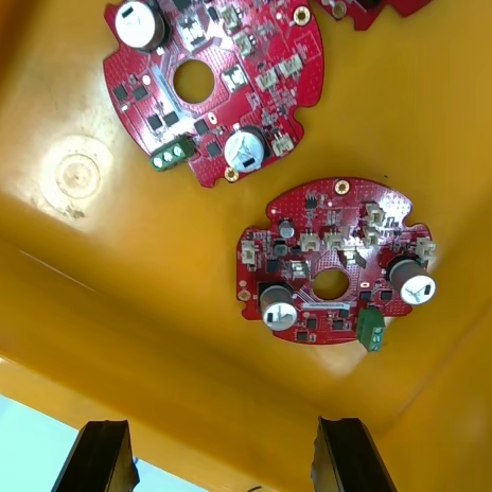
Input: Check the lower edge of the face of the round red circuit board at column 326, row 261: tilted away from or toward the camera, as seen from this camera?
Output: away
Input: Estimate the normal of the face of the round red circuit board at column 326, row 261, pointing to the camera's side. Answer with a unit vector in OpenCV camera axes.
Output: [0.07, 0.46, -0.88]
